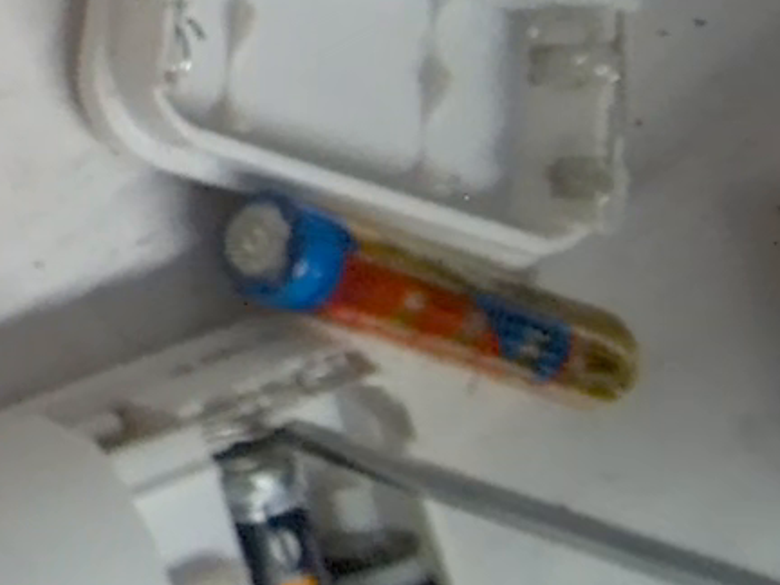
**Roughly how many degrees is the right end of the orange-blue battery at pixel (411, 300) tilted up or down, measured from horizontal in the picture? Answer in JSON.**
{"direction": "down", "degrees": 20}

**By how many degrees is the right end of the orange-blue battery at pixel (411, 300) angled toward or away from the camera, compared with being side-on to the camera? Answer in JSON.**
{"direction": "away", "degrees": 49}

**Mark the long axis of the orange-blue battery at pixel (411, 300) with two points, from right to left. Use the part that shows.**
(635, 380) and (223, 232)

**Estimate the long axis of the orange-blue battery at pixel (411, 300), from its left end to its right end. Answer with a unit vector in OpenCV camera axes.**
(0.65, 0.21, 0.73)

